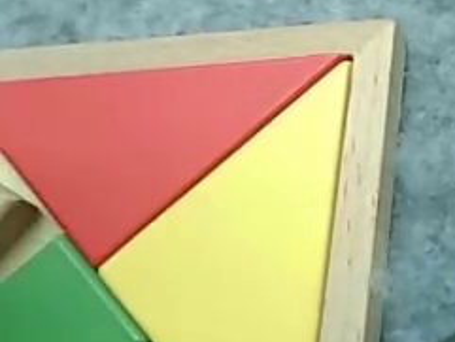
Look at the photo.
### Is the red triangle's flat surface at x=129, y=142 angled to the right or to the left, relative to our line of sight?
To the left.

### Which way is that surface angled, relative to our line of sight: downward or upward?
Upward.

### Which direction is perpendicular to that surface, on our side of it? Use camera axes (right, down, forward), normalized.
[-0.46, -0.43, -0.77]

